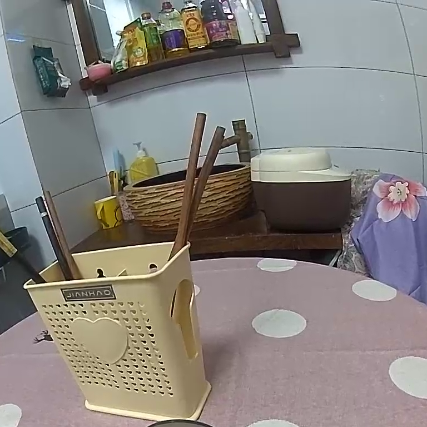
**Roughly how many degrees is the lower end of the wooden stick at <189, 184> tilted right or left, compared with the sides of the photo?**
left by 9°

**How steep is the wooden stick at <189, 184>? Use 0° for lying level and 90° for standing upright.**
66°

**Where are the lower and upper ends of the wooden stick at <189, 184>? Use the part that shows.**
<178, 258> and <201, 113>

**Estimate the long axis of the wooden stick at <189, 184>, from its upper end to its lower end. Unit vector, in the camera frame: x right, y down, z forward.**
[-0.17, 0.99, -0.03]

